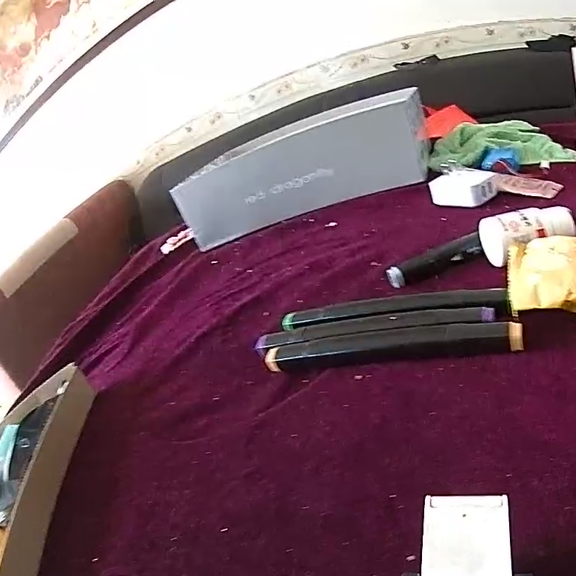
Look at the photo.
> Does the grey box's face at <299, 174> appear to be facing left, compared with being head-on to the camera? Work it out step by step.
Normal (right, down, forward): [-0.24, 0.53, -0.81]
Result: Yes.
